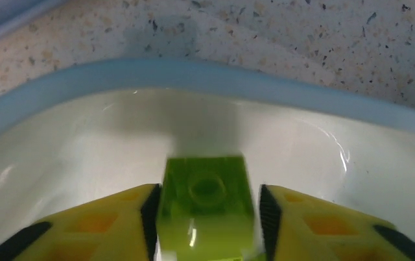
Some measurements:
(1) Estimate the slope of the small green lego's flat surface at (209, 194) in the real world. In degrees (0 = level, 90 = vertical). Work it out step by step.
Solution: Normal (right, down, forward): (0.02, -0.66, -0.75)
Up: (0.17, 0.29, -0.94)
Result: 59 degrees
